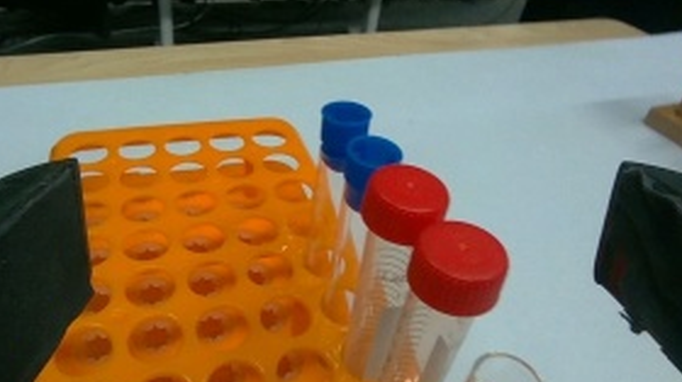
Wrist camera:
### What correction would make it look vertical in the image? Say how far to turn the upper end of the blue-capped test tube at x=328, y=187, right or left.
turn it 9° left

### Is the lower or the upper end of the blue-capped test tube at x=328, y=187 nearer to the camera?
upper

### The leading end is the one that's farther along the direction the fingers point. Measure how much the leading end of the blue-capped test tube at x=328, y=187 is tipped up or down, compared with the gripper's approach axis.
69° down

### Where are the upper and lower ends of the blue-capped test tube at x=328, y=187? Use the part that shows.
x=341, y=100 and x=315, y=275

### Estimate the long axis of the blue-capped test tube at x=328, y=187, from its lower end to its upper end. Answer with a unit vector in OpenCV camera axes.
[0.13, -0.75, -0.65]

